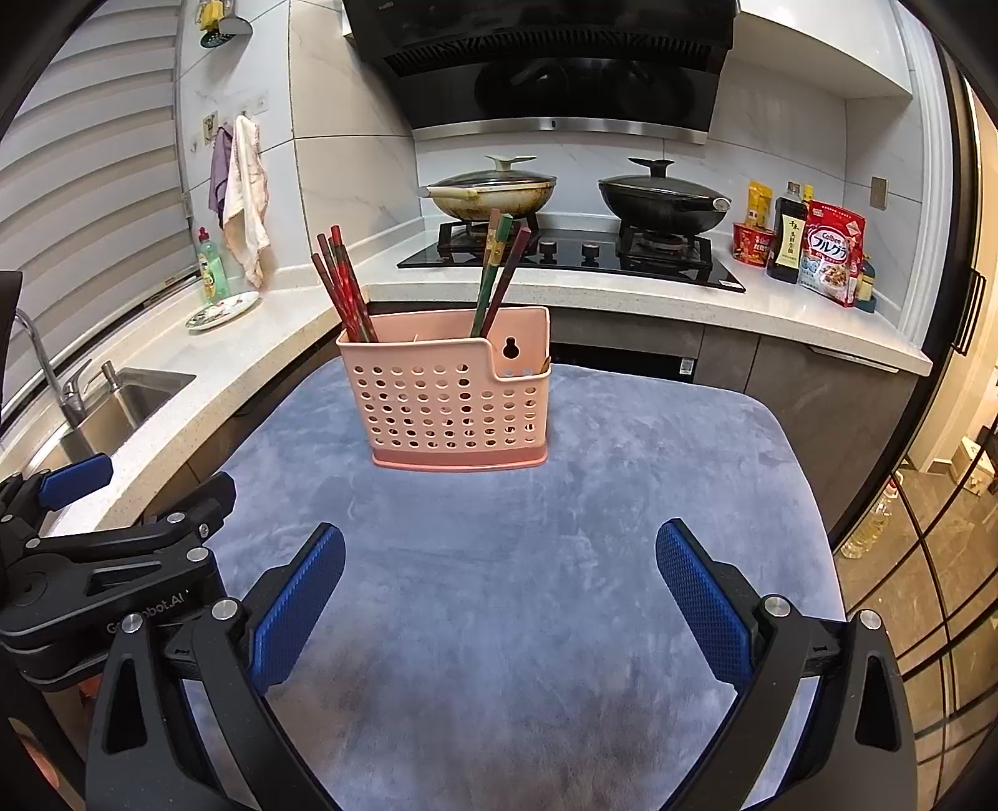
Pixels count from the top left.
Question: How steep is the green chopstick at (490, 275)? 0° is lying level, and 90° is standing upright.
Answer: 73°

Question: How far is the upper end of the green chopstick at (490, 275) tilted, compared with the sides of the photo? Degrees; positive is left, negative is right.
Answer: -15

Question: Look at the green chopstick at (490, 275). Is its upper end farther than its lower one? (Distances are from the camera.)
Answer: no

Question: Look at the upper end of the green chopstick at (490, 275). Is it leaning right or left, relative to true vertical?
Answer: right

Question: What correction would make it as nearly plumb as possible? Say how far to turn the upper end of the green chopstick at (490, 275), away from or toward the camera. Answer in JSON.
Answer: {"turn": "away", "degrees": 4}

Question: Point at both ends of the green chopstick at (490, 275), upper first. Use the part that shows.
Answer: (507, 213) and (473, 337)

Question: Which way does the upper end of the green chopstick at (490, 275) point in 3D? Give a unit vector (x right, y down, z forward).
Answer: [0.25, -0.74, -0.62]

